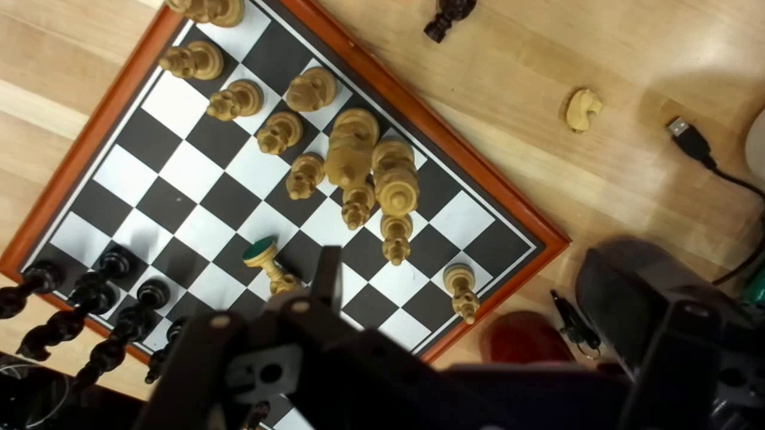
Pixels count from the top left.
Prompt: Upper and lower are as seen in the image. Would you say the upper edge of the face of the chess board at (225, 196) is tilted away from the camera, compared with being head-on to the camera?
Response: No.

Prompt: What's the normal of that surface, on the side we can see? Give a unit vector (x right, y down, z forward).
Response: [-0.03, 0.36, -0.93]

